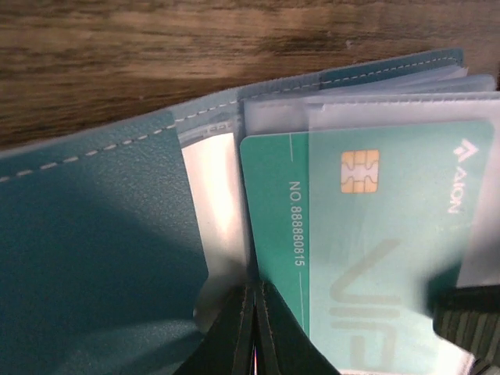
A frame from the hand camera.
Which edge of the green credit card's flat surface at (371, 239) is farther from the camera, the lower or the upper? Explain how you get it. Normal (right, down, forward): x=-0.13, y=0.47, z=-0.87
Result: the lower edge
